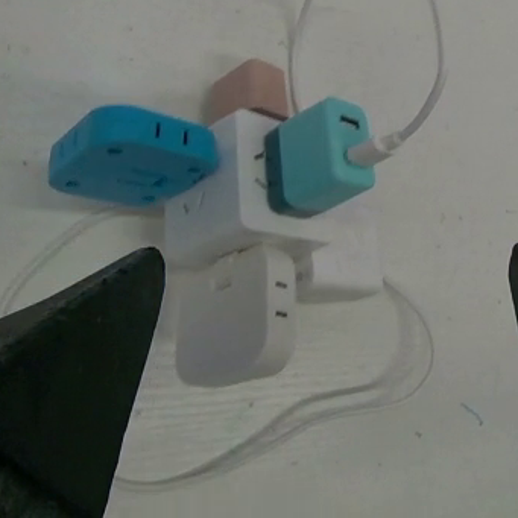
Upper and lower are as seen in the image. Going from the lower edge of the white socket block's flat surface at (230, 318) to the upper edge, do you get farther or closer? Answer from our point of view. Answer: Farther
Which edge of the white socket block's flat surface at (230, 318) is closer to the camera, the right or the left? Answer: The right edge
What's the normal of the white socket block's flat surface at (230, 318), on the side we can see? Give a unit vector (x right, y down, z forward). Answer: [-0.76, -0.18, -0.62]
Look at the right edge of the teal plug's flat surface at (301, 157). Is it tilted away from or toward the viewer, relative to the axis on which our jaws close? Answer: Toward
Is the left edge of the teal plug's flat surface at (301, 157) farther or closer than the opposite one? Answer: Farther
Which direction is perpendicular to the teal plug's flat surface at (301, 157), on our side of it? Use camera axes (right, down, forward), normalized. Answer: [-0.79, -0.06, -0.61]
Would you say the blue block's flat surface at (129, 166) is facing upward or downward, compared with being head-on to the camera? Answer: Down
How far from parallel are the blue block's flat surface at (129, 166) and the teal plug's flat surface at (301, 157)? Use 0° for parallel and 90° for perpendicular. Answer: 86°
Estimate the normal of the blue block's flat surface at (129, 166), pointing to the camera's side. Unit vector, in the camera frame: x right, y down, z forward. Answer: [0.04, 0.96, -0.27]
